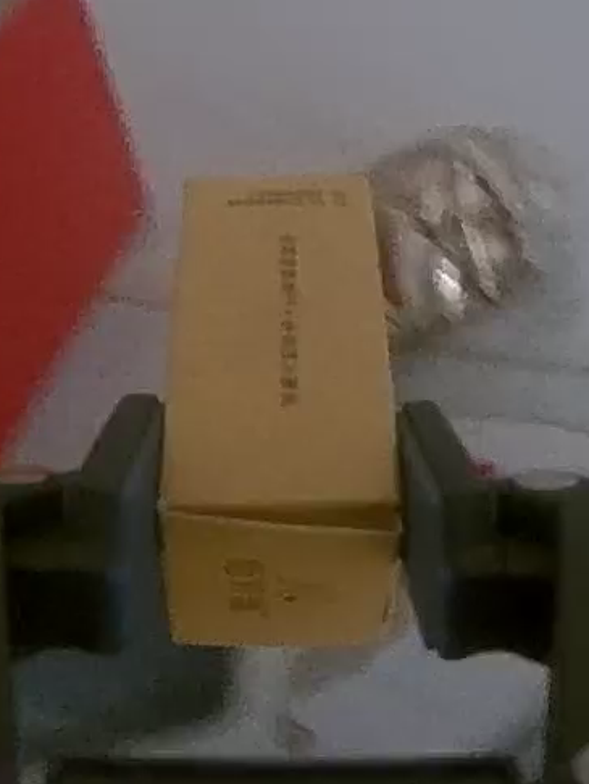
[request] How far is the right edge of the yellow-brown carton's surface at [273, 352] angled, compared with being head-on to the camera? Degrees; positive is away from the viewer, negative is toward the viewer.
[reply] -3
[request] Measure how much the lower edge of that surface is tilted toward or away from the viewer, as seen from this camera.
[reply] 43° toward the viewer
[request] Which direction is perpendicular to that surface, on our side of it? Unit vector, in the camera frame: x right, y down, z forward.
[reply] [-0.03, -0.66, -0.75]
